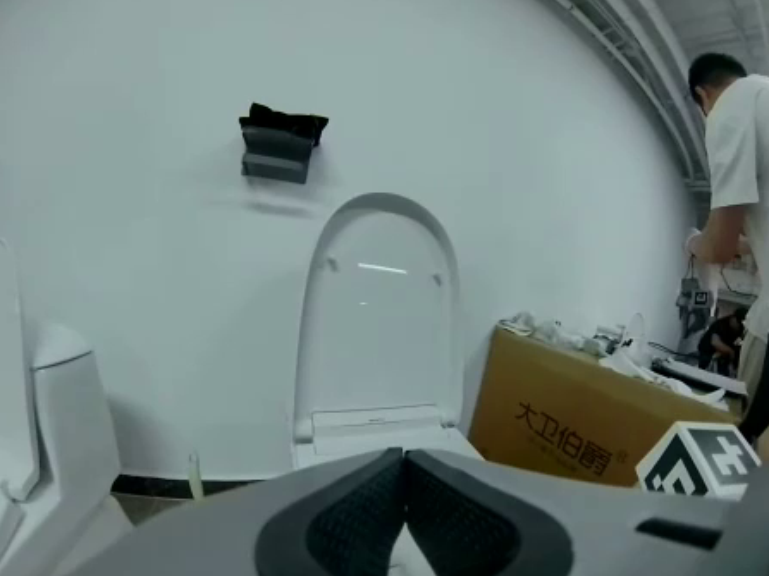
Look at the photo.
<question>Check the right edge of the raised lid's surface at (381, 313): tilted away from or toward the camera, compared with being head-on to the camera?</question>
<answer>Away from the camera.</answer>
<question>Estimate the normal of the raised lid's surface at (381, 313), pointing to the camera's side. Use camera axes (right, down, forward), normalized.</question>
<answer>(0.35, -0.11, -0.93)</answer>
